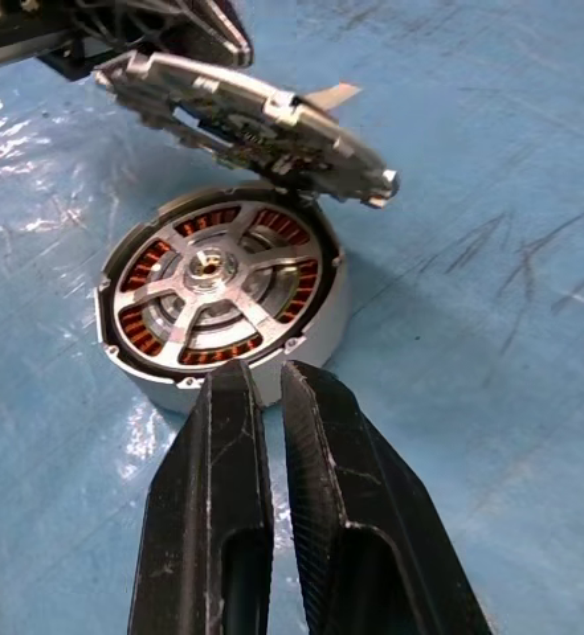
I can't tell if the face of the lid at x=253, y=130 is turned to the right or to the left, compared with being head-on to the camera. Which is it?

Left.

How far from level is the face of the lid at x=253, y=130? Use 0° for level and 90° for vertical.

66°.

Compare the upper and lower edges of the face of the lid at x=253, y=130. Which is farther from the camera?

Lower.

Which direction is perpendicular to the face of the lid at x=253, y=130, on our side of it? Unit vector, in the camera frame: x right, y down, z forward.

[-0.43, 0.90, -0.03]

